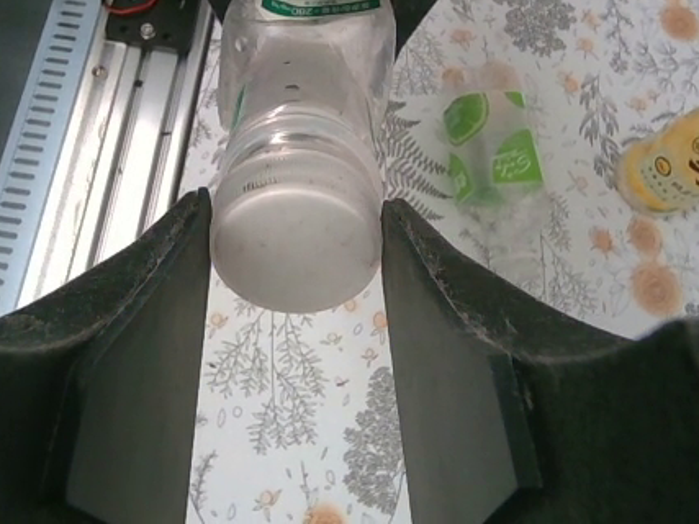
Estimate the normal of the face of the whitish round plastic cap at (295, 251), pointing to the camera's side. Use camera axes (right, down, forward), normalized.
[0.10, 0.63, -0.77]
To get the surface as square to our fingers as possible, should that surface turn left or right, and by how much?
turn it 3° left
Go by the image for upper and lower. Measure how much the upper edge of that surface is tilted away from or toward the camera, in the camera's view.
38° toward
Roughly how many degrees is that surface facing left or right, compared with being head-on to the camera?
2° right
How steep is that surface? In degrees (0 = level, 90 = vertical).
50°
